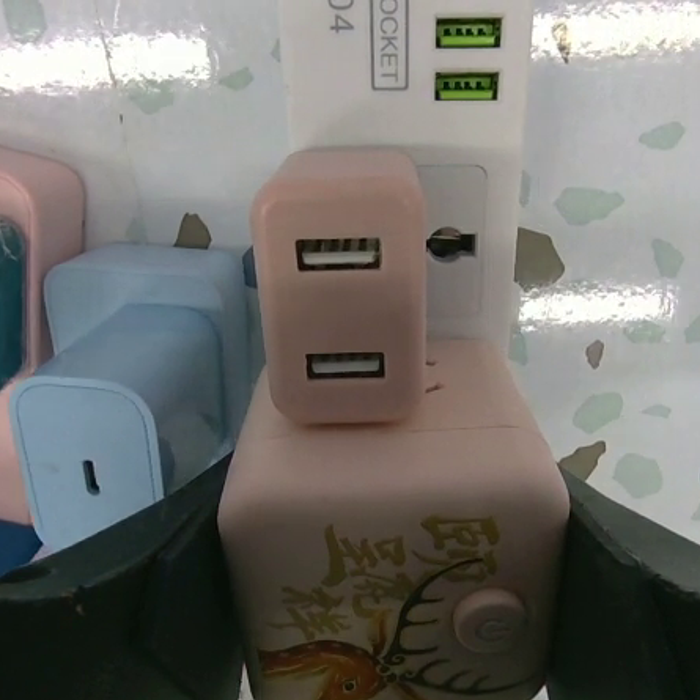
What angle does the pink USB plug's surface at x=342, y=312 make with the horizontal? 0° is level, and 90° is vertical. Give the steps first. Normal (right, down, forward): x=0.01, y=0.36, z=-0.93
Up: x=-0.09, y=0.39, z=-0.91
Result: 6 deg
